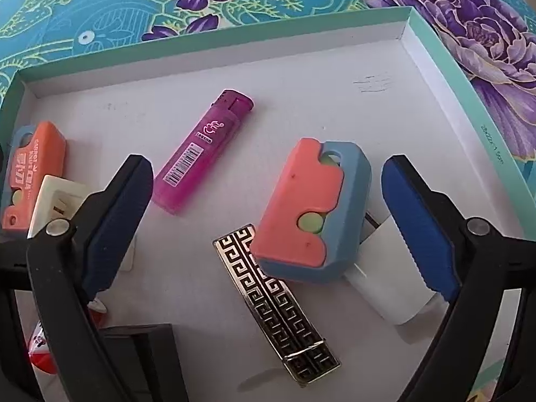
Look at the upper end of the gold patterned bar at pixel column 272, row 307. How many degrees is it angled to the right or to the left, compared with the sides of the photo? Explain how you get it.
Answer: Ends: upper column 221, row 237; lower column 329, row 372
Result: left by 38°
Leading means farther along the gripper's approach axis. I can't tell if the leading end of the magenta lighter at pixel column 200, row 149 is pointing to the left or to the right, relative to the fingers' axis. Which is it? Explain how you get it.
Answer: Ends: upper column 241, row 92; lower column 159, row 206
Axis, lower to upper (right, down, forward): [0.47, -0.84, 0.28]
Fingers: [-0.01, -0.61, 0.79]
Result: right
